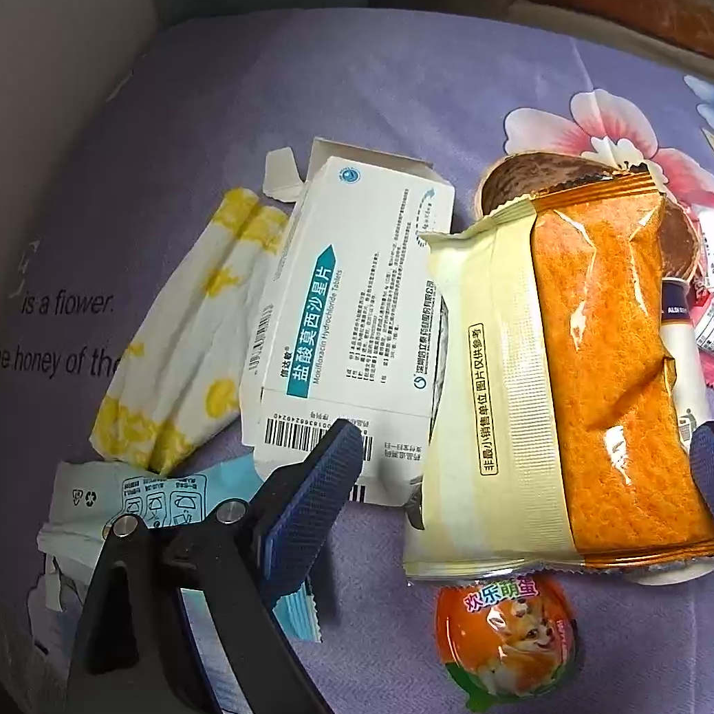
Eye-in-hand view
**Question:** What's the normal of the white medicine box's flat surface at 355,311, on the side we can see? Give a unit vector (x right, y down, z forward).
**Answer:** (0.03, -0.30, -0.95)

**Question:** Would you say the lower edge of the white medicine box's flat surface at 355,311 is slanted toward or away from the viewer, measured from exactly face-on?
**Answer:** toward

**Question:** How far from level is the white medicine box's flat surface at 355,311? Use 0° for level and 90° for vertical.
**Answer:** 7°

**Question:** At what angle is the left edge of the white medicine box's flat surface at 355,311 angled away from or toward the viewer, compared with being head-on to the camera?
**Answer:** toward by 2°

